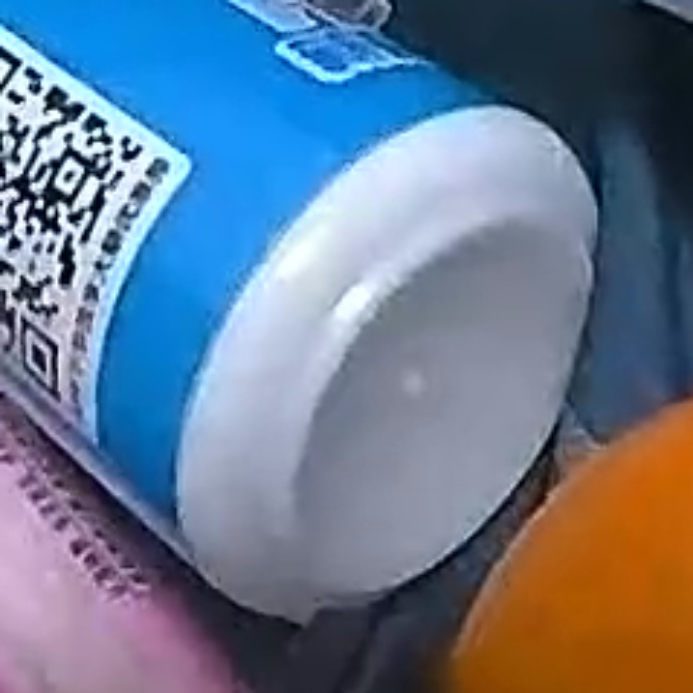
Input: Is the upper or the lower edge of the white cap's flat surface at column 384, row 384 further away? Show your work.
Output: Normal (right, down, forward): x=0.58, y=0.44, z=-0.69
Result: lower
